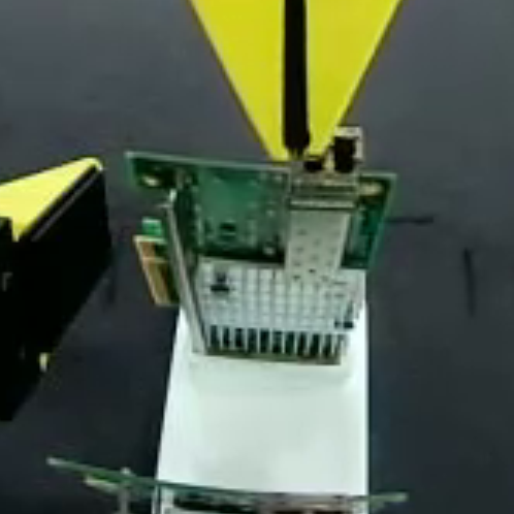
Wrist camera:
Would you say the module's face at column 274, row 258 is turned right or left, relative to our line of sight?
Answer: left
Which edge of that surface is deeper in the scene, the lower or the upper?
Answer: lower
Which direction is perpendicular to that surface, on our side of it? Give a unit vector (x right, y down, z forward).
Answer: (-0.11, 0.86, -0.49)
